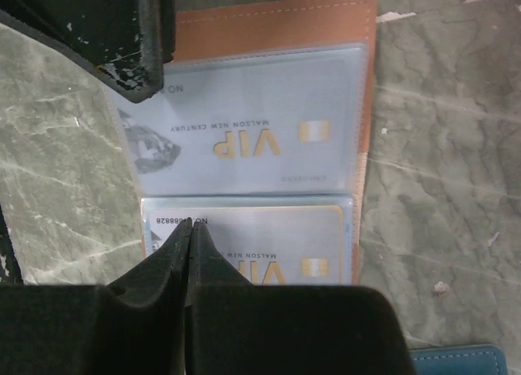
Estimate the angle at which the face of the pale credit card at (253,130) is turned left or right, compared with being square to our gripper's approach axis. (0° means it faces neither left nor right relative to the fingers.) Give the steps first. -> Normal (right, down, forward): x=-0.02, y=0.37, z=-0.93
Fingers: x=-0.10, y=-0.77, z=0.63
Result: left by 11°
